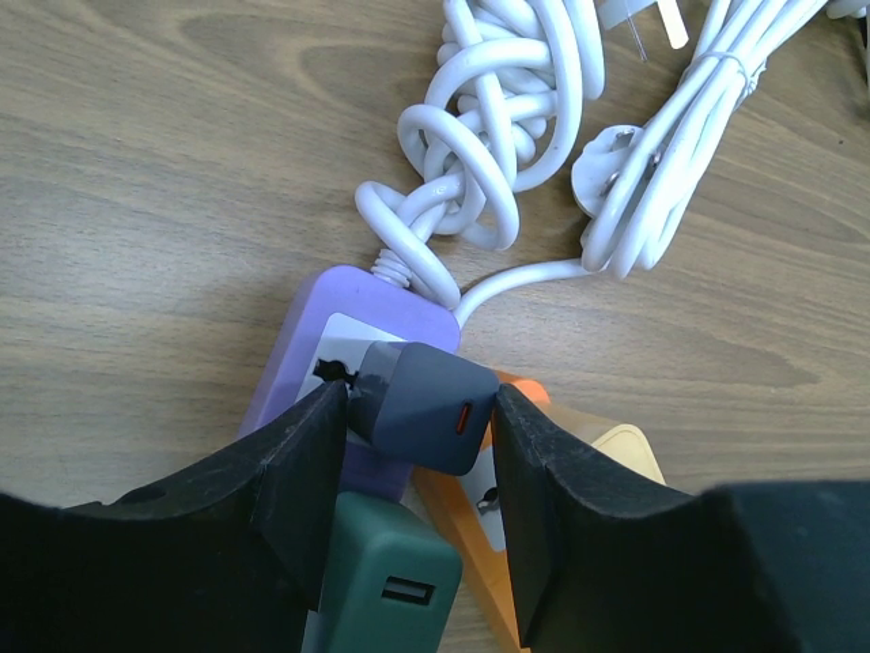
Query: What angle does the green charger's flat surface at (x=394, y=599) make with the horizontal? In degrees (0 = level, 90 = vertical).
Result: 2 degrees.
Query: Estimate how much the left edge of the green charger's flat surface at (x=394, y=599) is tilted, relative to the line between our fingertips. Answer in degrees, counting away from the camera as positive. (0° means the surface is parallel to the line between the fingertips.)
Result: -22
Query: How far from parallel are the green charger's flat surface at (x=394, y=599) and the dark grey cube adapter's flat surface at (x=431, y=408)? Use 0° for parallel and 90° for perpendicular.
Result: 2 degrees.
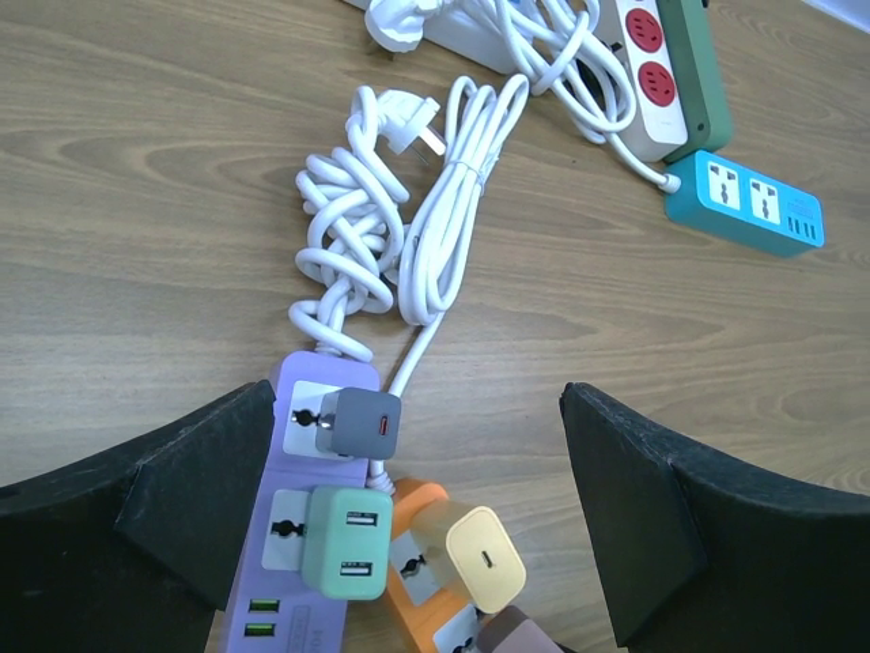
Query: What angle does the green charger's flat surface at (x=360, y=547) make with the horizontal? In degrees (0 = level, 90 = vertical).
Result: 3 degrees.
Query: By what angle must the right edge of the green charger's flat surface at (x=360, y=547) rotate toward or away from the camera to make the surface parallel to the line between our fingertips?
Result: Turn it toward the camera by 23 degrees.
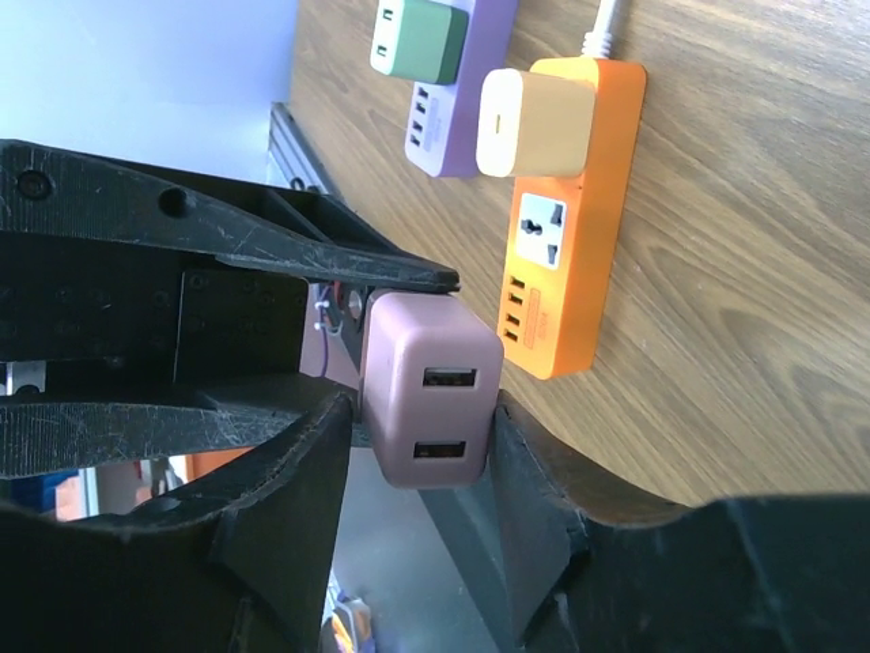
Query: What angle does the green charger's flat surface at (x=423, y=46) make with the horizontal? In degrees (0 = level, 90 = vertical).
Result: 89 degrees.
